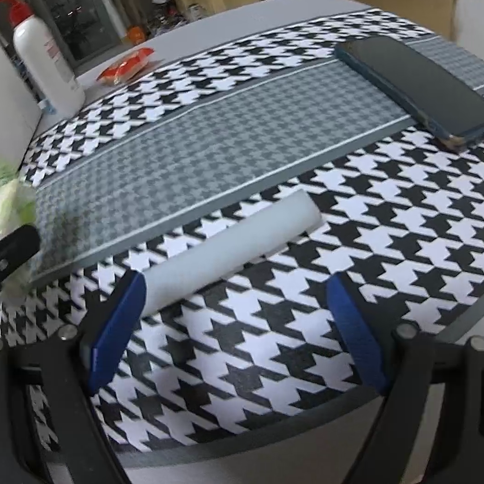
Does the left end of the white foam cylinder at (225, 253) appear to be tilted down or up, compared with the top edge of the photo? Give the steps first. Ends: left (135, 301); right (313, 200)
Result: down
